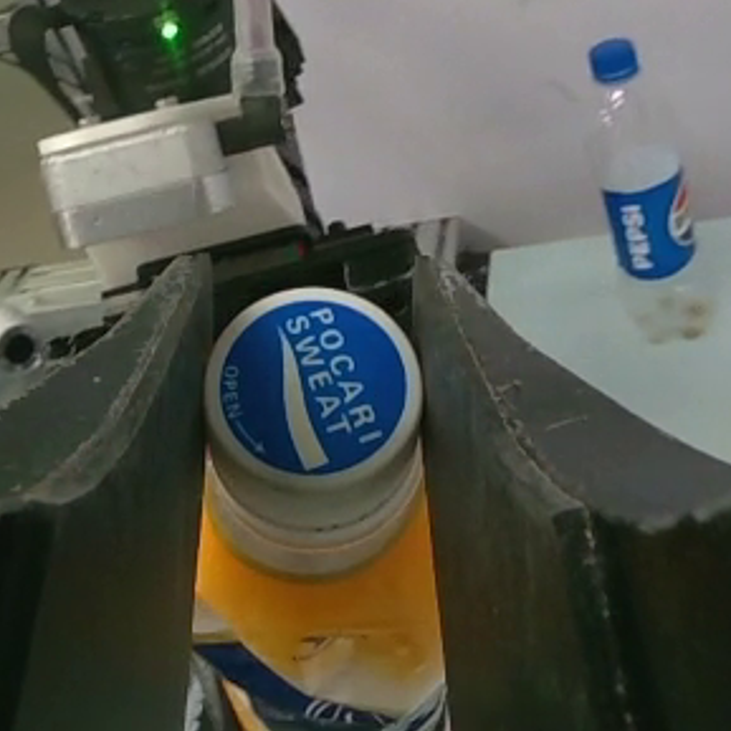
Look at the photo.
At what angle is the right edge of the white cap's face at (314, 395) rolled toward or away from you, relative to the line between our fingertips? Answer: 0 deg
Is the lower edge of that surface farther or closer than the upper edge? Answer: Closer
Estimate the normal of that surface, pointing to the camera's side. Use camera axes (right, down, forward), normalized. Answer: [0.03, -0.46, -0.89]
